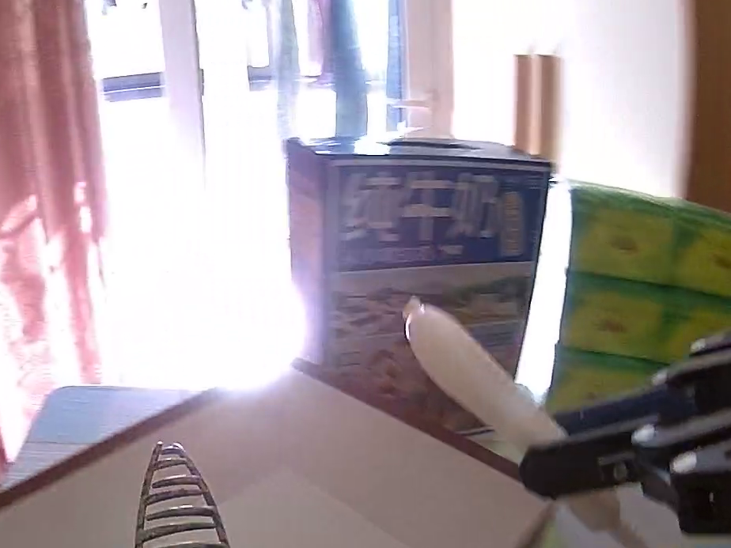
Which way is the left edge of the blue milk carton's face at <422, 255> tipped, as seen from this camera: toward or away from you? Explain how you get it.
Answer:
Normal (right, down, forward): x=0.41, y=0.33, z=-0.85
Result: Toward
